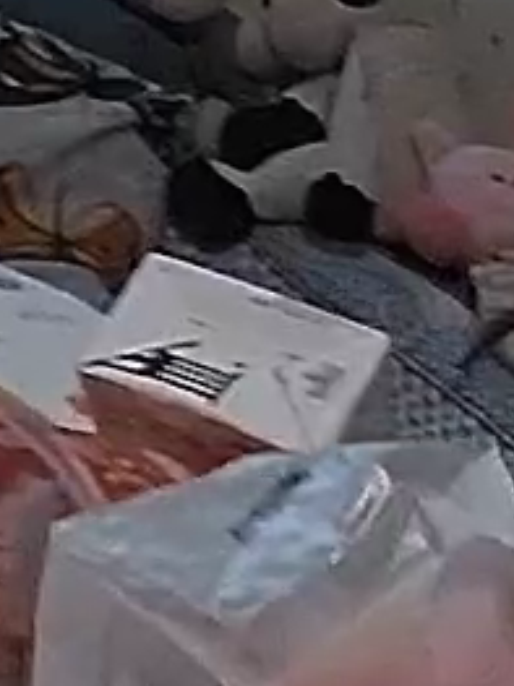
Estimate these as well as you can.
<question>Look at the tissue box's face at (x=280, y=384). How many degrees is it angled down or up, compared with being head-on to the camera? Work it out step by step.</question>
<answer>Normal (right, down, forward): x=-0.14, y=-0.70, z=-0.71
Result: 43 deg up.</answer>
